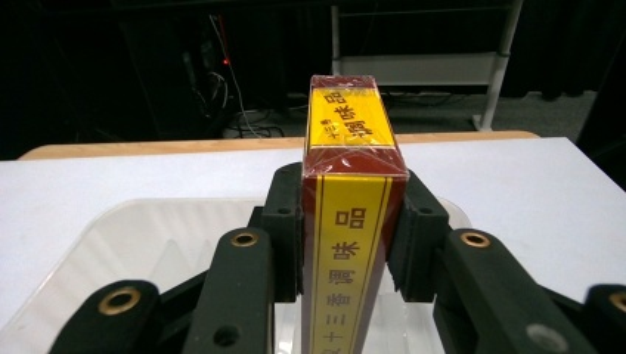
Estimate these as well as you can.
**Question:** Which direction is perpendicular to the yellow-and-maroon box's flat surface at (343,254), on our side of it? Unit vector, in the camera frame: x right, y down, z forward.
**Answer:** x=0.00, y=0.55, z=-0.84

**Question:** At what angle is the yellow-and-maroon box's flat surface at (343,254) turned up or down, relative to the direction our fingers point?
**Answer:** 16° down

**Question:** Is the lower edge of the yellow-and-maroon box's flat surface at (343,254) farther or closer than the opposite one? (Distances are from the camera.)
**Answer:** farther

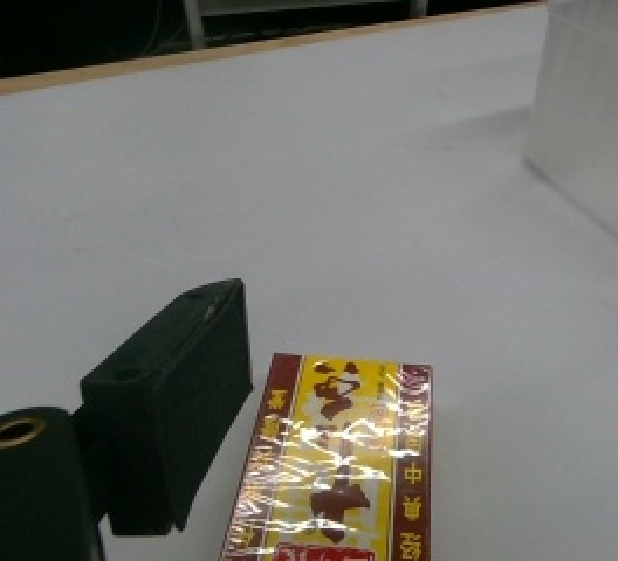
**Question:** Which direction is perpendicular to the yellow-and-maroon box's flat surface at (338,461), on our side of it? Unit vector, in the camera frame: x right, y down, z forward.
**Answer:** x=-0.05, y=-0.70, z=-0.71

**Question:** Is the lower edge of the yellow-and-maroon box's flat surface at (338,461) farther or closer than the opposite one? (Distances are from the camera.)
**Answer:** closer

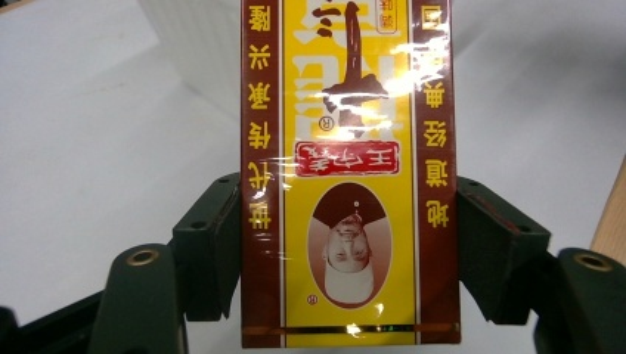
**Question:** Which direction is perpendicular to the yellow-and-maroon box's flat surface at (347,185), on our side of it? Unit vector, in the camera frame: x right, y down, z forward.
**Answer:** x=0.02, y=0.00, z=-1.00

